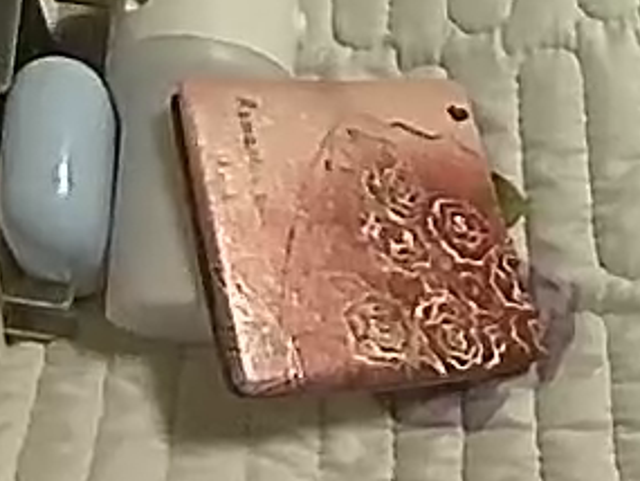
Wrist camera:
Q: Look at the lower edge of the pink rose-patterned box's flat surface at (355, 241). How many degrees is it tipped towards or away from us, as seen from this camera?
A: Towards by 17°
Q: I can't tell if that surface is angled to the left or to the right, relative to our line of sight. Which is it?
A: Right
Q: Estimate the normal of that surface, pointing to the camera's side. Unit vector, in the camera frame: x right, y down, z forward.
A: x=0.23, y=-0.28, z=-0.93
